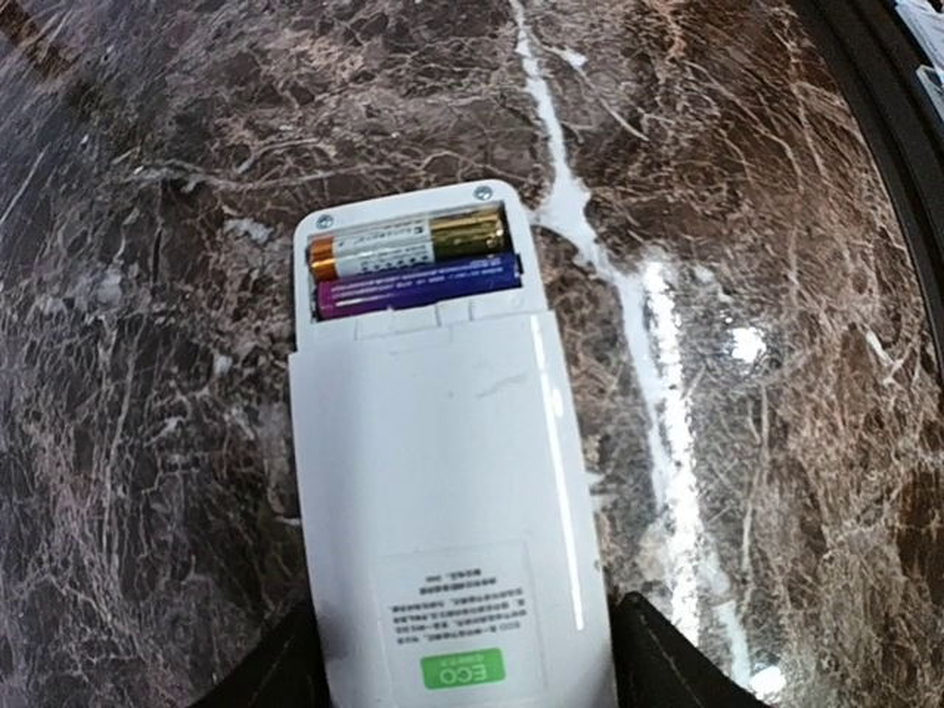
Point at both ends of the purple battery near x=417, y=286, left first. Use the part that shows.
x=317, y=305 and x=518, y=269

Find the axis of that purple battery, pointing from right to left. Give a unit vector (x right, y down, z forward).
(-0.99, 0.16, -0.01)

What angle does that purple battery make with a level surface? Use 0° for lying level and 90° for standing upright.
1 degree

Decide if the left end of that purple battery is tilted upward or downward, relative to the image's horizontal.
Down

